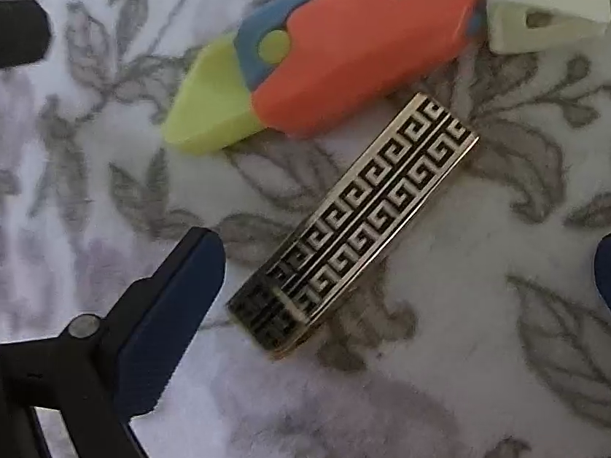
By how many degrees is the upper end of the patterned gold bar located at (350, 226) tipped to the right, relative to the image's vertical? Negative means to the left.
39
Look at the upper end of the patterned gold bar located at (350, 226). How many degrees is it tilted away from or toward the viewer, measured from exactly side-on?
Toward by 9 degrees.
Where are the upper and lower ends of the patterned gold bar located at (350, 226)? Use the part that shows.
(444, 107) and (255, 343)
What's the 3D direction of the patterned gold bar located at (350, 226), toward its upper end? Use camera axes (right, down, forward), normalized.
x=0.61, y=-0.77, z=-0.20
